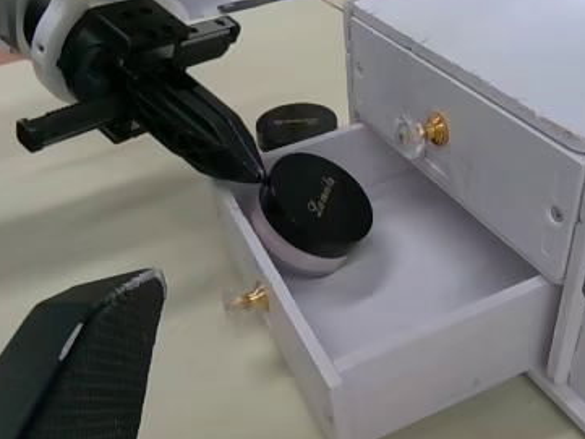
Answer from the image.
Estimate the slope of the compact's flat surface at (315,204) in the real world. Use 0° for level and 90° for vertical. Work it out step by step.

Normal (right, down, forward): [0.39, -0.54, -0.75]
Up: [-0.09, -0.80, -0.59]
Result: 33 deg

